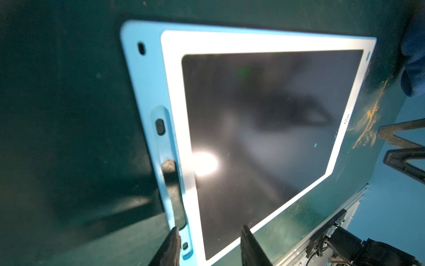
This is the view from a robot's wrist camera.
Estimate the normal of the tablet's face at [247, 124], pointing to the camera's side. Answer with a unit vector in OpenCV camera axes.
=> x=0.52, y=0.32, z=-0.79
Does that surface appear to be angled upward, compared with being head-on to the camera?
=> No.
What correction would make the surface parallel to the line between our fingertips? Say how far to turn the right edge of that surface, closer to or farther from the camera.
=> Turn it 30 deg closer to the camera.
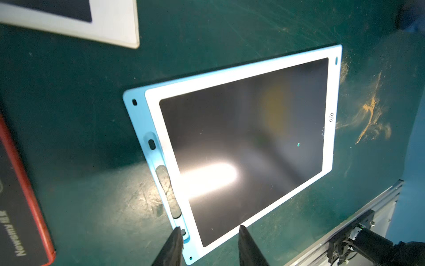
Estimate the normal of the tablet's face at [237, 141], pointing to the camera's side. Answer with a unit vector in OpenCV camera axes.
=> x=0.43, y=0.21, z=-0.88
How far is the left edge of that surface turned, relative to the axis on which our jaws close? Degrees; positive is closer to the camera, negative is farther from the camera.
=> 24
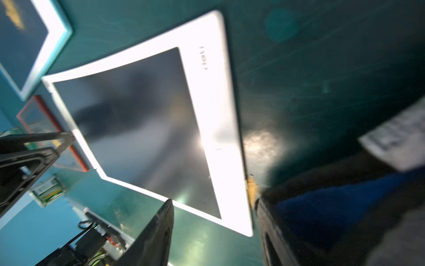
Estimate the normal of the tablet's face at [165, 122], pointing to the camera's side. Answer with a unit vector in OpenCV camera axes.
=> x=-0.44, y=0.47, z=-0.76
